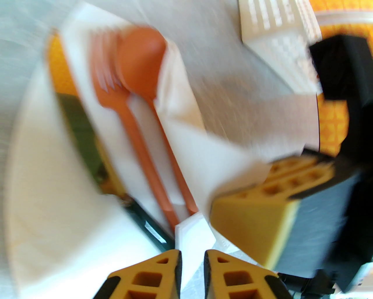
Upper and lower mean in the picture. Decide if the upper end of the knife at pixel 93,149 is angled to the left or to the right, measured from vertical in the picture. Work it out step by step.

Ends: upper 44,37; lower 167,253
Result: to the left

